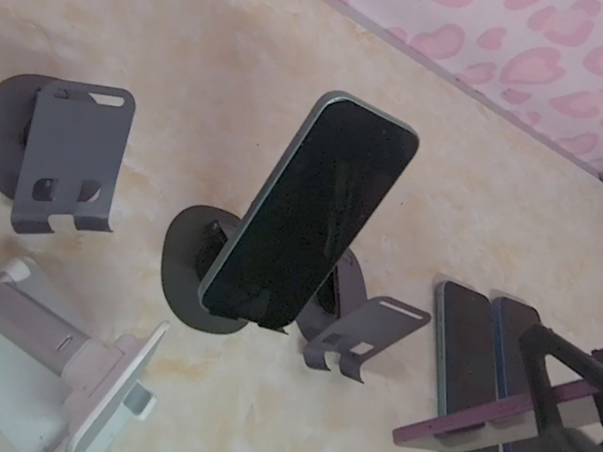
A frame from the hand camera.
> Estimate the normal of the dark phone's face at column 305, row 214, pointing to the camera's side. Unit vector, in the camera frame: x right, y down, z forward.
[0.33, 0.63, -0.71]
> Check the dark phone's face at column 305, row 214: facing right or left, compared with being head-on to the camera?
Right
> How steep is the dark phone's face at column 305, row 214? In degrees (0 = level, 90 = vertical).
55 degrees
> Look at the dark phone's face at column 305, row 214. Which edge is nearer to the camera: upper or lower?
Upper
